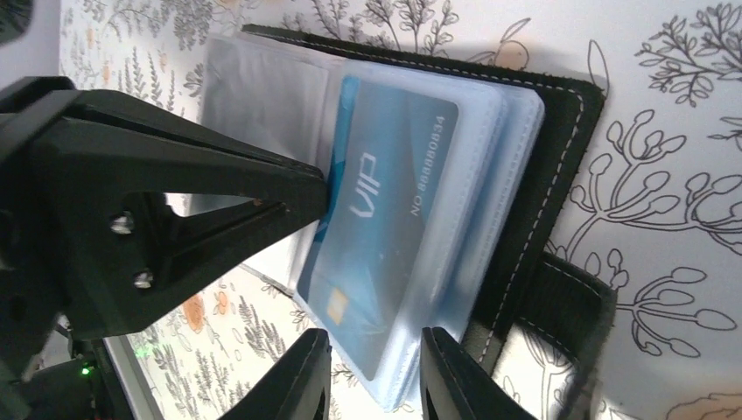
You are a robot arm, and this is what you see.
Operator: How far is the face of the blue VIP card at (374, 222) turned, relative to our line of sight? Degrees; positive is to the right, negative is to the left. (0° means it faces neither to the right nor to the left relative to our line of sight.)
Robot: -45
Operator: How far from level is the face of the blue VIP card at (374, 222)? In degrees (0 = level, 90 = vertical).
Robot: 4 degrees
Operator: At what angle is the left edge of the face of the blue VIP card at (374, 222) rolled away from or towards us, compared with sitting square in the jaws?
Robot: away from us by 43 degrees
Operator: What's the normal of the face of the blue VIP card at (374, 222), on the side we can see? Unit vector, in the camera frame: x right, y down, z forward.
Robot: [-0.71, 0.05, -0.70]
